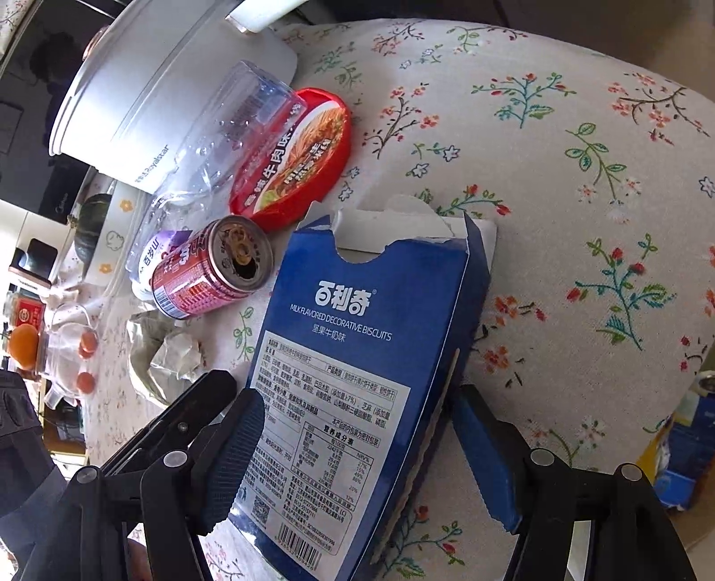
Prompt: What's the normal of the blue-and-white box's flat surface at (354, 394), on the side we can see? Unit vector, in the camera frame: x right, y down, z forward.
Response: x=-0.53, y=-0.26, z=-0.81

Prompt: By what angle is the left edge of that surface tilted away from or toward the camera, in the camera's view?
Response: away by 33°

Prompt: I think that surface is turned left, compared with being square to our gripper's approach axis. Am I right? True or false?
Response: true

